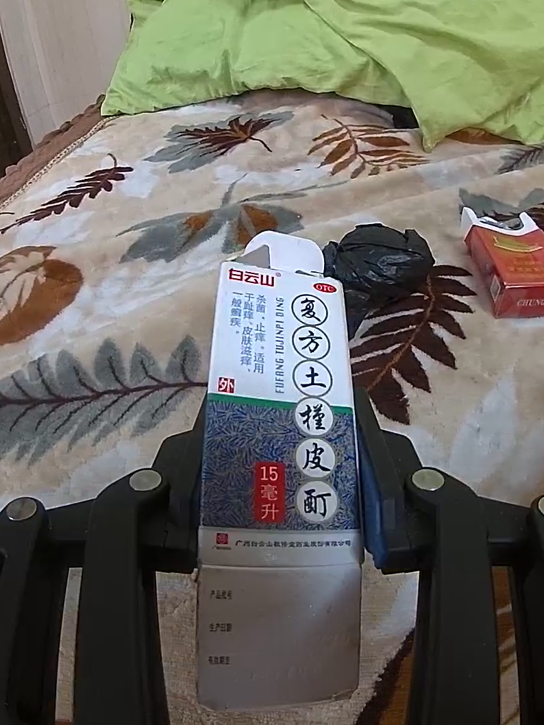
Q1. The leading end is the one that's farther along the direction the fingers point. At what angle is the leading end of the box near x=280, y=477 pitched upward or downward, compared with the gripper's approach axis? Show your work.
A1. Ends: upper x=285, y=233; lower x=275, y=713
Axis, lower to upper (right, down, forward): x=0.03, y=-0.91, z=0.42
Fingers: x=0.02, y=-0.42, z=0.91
Result: 40° up.

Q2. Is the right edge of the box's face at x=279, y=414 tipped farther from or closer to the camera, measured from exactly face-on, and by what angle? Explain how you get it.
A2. Normal (right, down, forward): x=0.24, y=-0.43, z=-0.87
Result: 15° farther.

